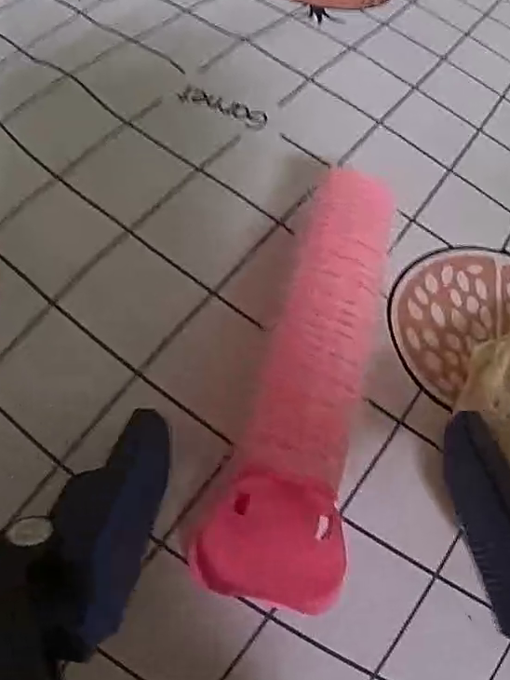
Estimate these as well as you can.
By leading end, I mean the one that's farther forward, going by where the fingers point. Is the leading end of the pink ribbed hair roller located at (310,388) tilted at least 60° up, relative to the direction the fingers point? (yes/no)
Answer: No.
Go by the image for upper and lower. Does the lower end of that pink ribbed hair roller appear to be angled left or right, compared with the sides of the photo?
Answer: Left.
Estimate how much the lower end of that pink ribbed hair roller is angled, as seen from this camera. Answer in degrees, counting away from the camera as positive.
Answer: -28
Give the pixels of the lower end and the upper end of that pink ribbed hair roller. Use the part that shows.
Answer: (255,604) and (361,171)
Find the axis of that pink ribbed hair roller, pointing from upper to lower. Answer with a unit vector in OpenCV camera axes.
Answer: [-0.26, 0.85, -0.46]
